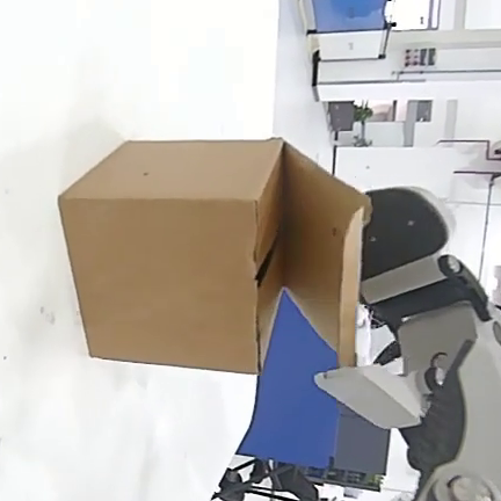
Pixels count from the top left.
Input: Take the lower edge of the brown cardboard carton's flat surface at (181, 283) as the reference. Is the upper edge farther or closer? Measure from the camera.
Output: Closer
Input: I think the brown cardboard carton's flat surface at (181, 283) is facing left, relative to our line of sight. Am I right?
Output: Yes
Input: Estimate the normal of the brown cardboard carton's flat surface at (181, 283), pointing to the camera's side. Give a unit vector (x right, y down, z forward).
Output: (-0.15, 0.43, -0.89)
